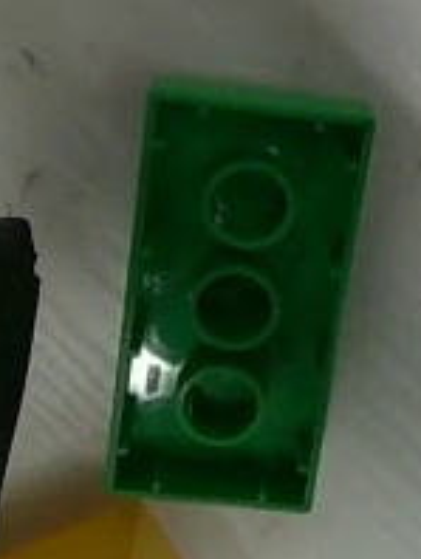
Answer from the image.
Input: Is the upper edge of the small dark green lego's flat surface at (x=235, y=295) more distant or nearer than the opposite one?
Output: nearer
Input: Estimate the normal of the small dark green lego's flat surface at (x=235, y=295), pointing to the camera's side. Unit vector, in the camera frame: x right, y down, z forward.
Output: x=-0.12, y=0.40, z=-0.91
